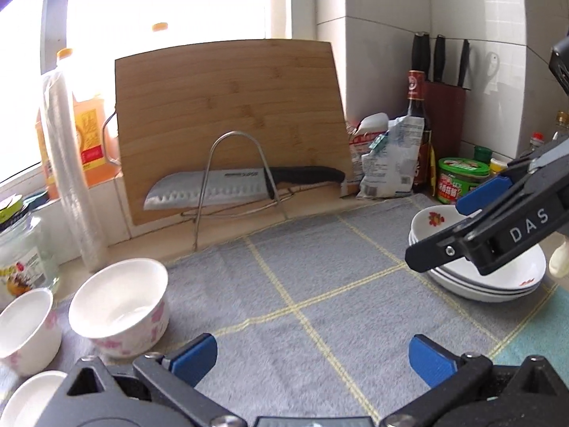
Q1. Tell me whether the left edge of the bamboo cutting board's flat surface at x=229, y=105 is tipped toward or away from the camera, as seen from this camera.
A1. Toward the camera

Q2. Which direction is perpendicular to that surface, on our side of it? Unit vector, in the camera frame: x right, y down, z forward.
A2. [0.37, 0.05, -0.93]

